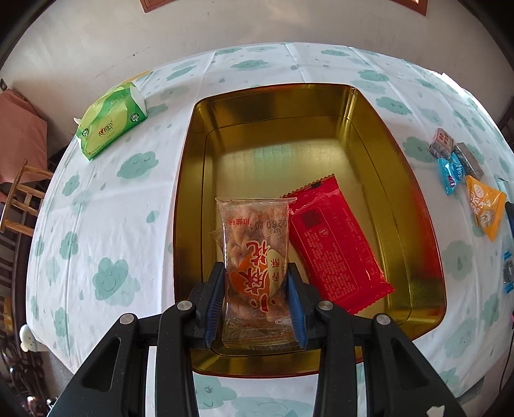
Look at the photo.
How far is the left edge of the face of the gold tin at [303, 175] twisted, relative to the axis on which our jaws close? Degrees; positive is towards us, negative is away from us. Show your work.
Normal (right, down, forward): (-0.11, -0.43, -0.90)
Line between the fingertips: (1.00, 0.01, 0.02)
Result: -8
